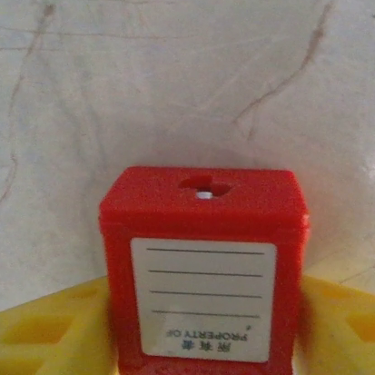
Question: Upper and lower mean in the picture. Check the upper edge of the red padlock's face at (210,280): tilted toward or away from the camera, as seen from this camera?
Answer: Toward the camera.

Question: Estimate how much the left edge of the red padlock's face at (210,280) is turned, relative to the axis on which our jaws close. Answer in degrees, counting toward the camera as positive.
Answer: -4

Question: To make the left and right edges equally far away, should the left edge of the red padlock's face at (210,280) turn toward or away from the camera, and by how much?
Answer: Turn it 4 degrees toward the camera.

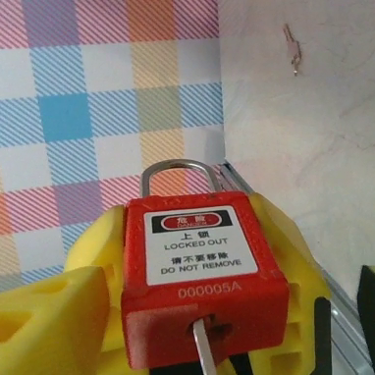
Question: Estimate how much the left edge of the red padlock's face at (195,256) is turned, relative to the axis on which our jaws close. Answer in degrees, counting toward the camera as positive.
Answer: 2

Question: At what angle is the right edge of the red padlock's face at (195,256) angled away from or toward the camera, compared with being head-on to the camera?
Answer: 2 degrees toward the camera.

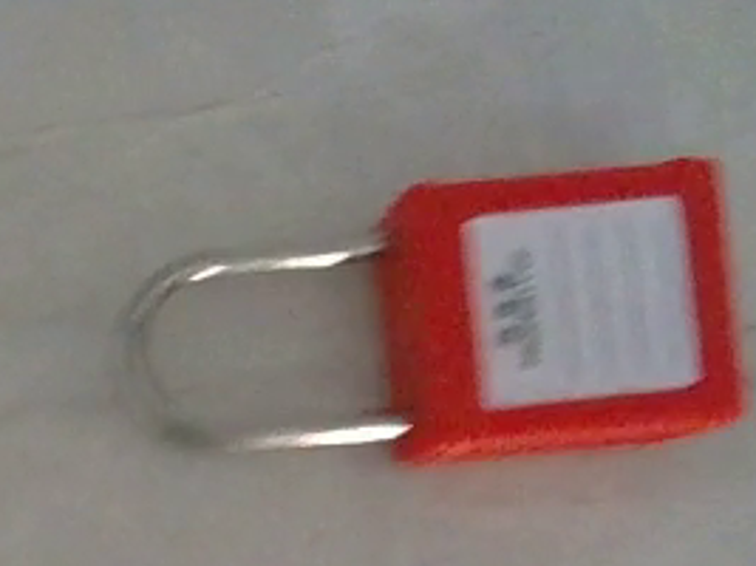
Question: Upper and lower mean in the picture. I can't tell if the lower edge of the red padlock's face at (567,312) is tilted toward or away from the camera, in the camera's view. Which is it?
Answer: Toward the camera.

